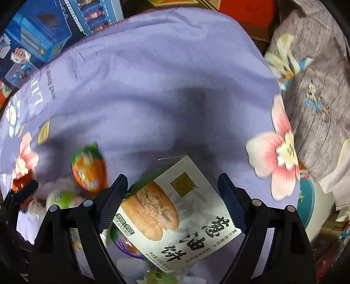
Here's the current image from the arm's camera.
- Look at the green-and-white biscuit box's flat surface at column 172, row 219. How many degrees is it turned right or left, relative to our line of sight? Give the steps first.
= Normal (right, down, forward): [-0.02, -0.15, -0.99]
Result: 2° left
